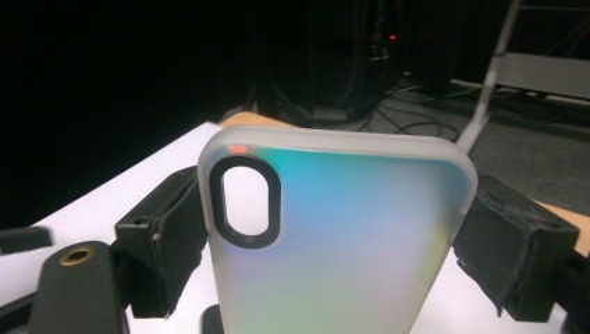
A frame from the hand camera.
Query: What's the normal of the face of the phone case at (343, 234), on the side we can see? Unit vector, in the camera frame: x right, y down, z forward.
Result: [-0.05, 0.49, -0.87]
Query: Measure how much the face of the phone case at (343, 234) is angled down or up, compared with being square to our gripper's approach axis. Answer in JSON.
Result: {"direction": "down", "degrees": 11}
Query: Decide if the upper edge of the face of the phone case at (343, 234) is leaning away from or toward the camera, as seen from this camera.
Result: Toward.
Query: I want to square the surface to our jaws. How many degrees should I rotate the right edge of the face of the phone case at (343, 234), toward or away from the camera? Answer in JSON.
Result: {"turn": "away", "degrees": 3}
